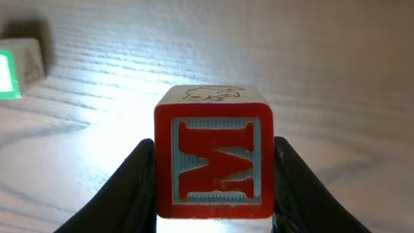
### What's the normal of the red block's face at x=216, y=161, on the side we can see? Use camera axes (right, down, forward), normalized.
(-0.02, 0.22, -0.98)

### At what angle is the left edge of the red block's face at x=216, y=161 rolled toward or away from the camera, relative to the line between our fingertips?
away by 1 deg

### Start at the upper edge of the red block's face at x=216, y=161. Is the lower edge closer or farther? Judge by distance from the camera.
farther

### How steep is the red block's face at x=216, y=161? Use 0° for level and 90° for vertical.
13 deg

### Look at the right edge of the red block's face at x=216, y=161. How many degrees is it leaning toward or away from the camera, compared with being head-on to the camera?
0 deg

